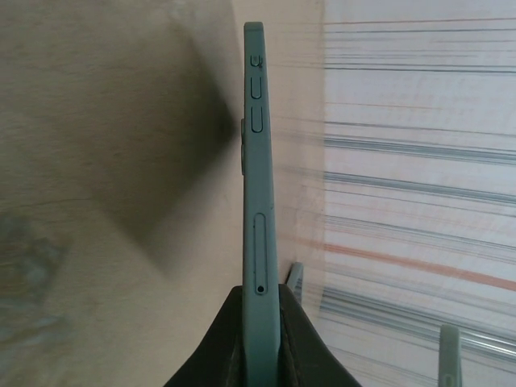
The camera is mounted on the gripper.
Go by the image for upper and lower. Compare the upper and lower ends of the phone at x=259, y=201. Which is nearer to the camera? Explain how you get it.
Ends: upper x=255, y=22; lower x=263, y=386
Axis, lower to upper (right, down, forward): x=-0.02, y=-0.88, z=0.47
Result: The lower end

